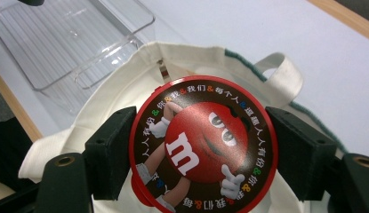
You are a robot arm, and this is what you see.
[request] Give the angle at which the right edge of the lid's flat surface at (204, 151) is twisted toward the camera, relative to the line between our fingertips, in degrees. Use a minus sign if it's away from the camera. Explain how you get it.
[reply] Normal (right, down, forward): x=-0.03, y=-0.22, z=-0.97
Line between the fingertips: x=1.00, y=0.01, z=0.01
Result: 2
